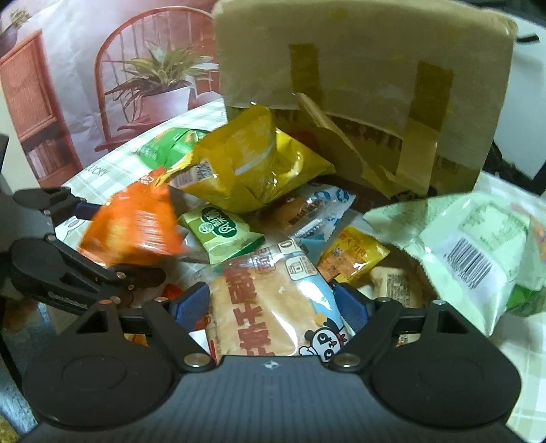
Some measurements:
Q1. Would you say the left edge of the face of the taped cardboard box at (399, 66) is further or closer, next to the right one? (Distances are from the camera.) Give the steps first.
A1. Normal (right, down, forward): [-0.59, 0.59, -0.55]
Result: Further.

